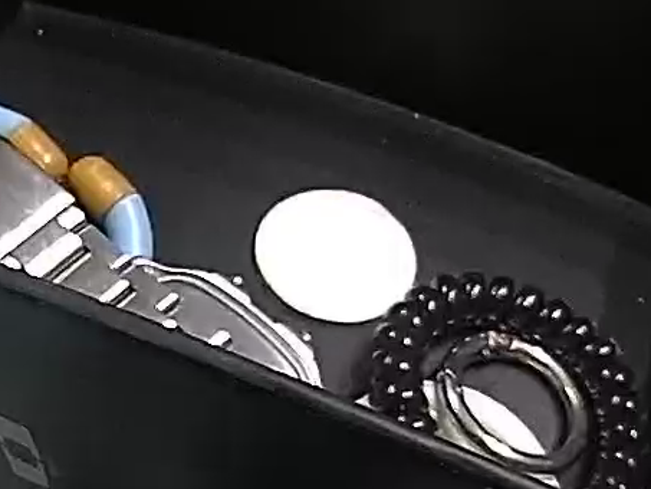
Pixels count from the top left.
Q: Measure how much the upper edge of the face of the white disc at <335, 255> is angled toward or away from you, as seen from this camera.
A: away by 36°
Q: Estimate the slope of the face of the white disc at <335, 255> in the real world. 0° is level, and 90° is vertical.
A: 1°
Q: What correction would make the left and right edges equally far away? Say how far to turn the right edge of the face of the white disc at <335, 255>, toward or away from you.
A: turn it toward me by 10°
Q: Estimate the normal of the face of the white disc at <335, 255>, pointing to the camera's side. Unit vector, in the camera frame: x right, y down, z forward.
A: (0.13, -0.59, -0.80)
